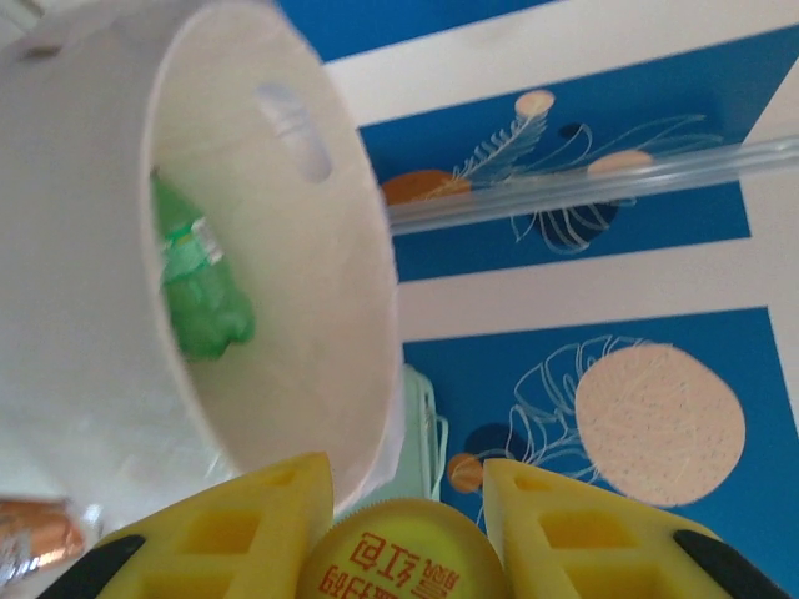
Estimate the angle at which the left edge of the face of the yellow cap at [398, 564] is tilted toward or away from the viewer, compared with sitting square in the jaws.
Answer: toward by 1 degree
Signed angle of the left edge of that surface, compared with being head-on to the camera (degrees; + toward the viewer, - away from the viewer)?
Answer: 0
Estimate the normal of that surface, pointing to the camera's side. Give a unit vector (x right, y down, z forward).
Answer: x=-0.01, y=-0.58, z=-0.81
